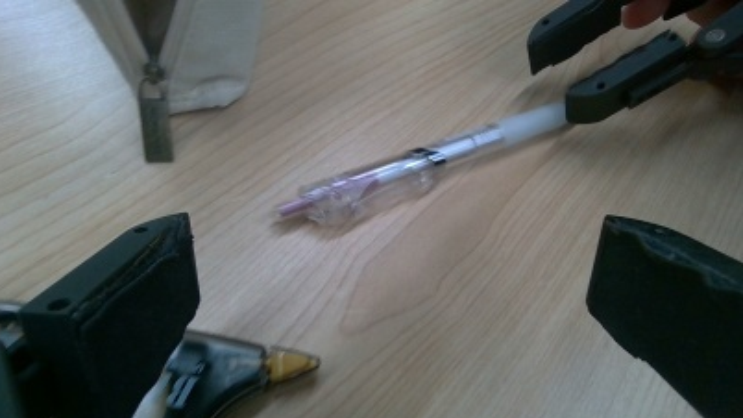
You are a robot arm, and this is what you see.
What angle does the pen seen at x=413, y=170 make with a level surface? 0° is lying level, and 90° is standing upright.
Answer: 3°
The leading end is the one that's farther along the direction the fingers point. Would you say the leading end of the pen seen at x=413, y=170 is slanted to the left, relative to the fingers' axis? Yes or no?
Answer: no
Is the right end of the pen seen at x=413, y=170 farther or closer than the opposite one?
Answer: farther
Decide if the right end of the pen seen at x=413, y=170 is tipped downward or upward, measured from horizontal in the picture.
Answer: up
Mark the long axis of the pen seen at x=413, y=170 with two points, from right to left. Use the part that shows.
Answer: x=565, y=108 and x=281, y=225
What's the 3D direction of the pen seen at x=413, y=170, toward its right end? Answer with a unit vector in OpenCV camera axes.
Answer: (0.86, -0.37, 0.36)
